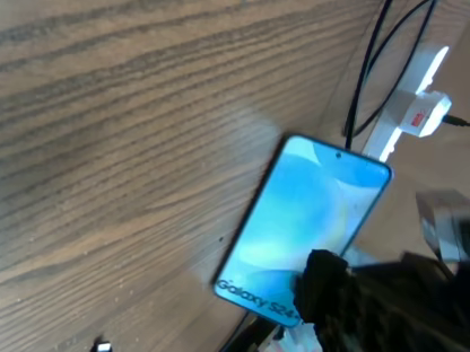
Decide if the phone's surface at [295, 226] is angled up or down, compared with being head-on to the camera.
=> Down.
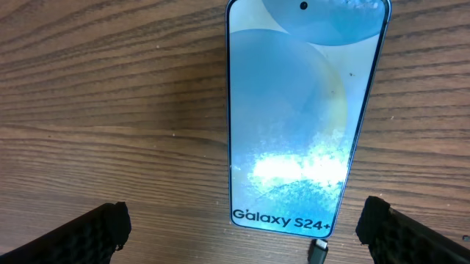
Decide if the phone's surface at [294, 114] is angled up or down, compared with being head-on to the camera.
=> Down.
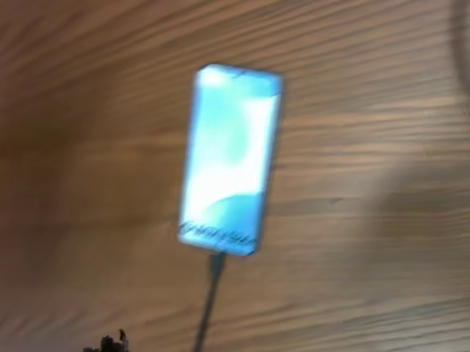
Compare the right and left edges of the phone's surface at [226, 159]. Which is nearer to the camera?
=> The right edge.
